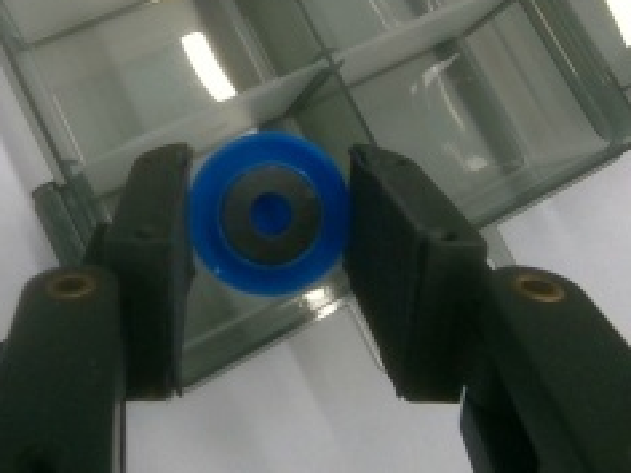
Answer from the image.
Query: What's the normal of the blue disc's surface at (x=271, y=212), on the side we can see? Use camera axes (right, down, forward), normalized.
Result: [0.10, 0.12, -0.99]
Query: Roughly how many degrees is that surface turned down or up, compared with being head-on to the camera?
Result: 5 deg down.
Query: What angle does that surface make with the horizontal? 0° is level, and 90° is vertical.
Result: 16 deg.
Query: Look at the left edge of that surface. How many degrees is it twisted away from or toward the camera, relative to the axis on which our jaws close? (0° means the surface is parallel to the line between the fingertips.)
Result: 4 deg away.
